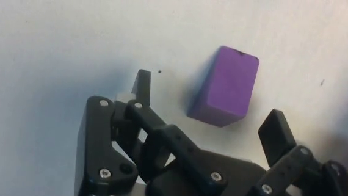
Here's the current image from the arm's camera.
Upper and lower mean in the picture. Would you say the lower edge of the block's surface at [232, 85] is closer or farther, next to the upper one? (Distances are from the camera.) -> closer
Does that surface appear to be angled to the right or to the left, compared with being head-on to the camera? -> right
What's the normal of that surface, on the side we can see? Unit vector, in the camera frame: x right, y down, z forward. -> x=0.23, y=-0.25, z=-0.94
